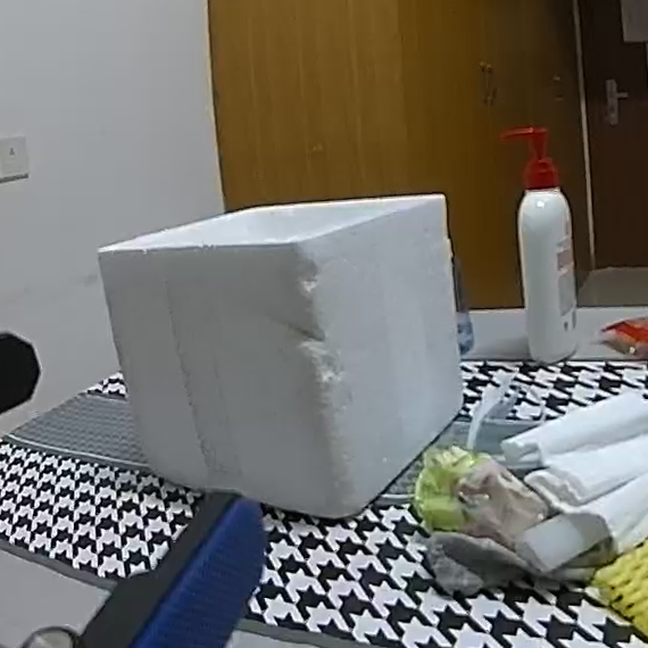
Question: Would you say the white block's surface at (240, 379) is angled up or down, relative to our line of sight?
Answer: Down.

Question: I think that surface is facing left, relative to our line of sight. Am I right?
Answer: Yes.

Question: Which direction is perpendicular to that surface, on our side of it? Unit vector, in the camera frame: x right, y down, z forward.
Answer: (-0.55, 0.29, -0.78)

